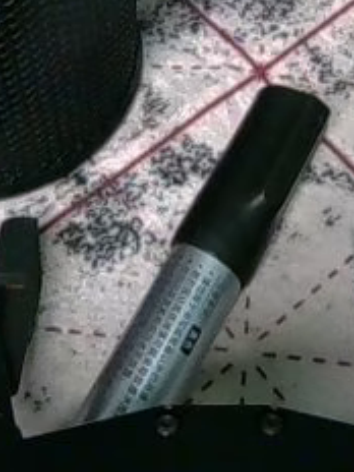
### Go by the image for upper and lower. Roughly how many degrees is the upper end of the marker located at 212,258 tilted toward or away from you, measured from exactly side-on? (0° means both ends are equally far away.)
15° away

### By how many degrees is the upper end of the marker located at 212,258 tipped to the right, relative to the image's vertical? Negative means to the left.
28

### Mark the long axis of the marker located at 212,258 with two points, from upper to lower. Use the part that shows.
301,90 and 112,445

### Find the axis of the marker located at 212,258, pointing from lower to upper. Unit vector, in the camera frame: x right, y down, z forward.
x=0.49, y=-0.84, z=0.25

